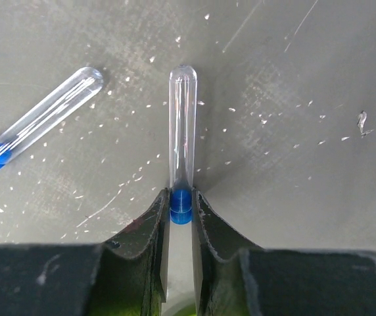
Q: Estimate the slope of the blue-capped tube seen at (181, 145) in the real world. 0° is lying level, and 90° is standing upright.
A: 3 degrees
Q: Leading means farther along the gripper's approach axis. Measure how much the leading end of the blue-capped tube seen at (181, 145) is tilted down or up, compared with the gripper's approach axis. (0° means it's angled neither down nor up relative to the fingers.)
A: 64 degrees up
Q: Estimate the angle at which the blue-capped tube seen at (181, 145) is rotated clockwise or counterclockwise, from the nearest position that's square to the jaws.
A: 0 degrees
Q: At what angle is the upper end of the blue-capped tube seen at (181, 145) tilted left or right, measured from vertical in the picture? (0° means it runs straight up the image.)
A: 0 degrees
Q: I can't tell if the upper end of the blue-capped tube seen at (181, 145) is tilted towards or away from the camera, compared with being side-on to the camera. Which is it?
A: Towards
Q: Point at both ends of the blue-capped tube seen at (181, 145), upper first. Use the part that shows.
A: (182, 65) and (181, 224)
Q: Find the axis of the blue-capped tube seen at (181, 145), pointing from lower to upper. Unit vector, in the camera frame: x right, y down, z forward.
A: (0.02, -0.92, -0.39)
